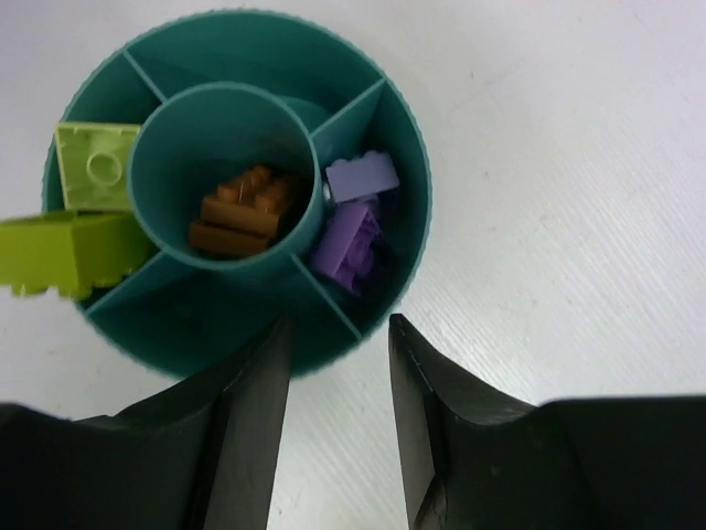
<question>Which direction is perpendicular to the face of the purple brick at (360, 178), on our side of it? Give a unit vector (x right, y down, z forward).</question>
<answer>[0.20, -0.22, -0.95]</answer>
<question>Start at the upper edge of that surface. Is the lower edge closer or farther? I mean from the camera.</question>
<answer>closer</answer>
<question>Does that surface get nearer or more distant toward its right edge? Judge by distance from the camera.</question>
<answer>more distant</answer>
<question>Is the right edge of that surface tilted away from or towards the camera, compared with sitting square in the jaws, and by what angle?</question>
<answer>12° away from the camera</answer>
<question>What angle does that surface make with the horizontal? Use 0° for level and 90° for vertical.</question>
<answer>13°</answer>
